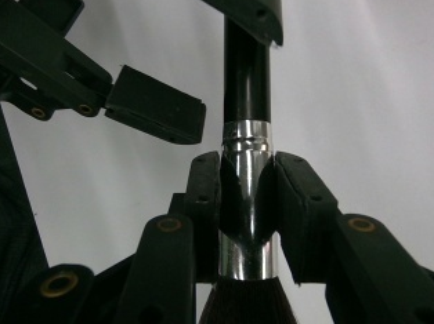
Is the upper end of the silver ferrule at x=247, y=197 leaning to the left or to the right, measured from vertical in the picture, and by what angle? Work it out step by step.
Ends: upper x=248, y=120; lower x=245, y=279
Result: 1° right

